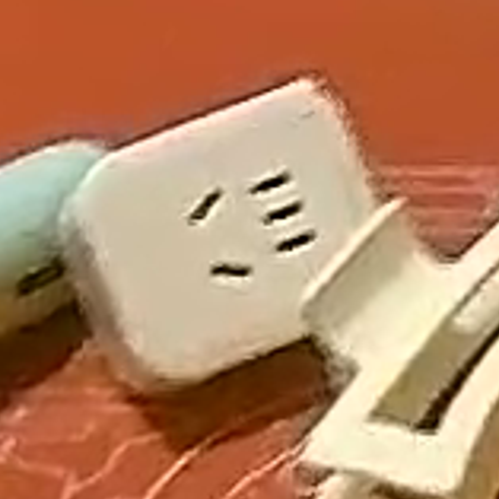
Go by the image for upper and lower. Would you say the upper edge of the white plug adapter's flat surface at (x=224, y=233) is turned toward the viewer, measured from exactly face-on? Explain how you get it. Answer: Normal (right, down, forward): x=0.18, y=-0.18, z=-0.97
Result: no
